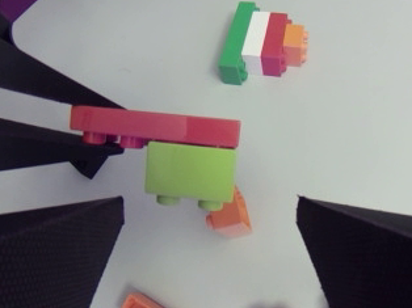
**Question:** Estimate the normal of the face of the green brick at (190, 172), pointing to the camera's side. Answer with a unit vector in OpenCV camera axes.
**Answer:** (0.00, 0.07, -1.00)

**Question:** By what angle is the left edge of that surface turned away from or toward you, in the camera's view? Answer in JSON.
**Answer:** {"direction": "away", "degrees": 3}

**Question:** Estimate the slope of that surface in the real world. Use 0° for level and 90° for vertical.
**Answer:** 29°

